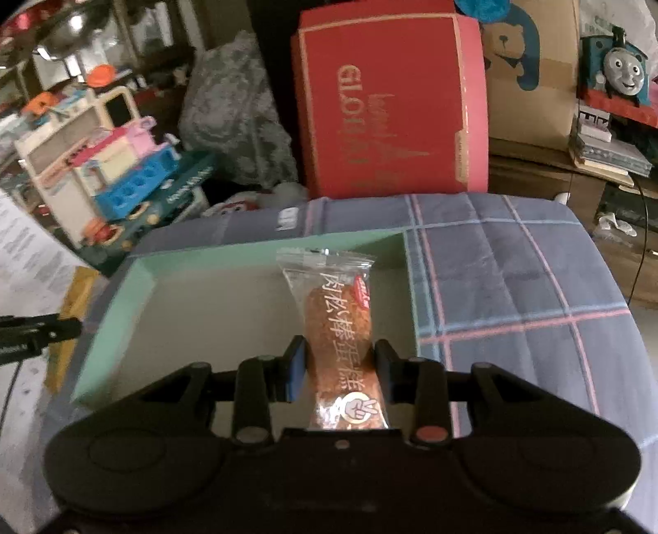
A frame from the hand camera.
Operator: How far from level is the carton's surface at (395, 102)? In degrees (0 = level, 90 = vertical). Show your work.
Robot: Normal (right, down, forward): [-0.31, 0.47, -0.82]
Up: [-0.19, -0.69, -0.70]
Result: 72°
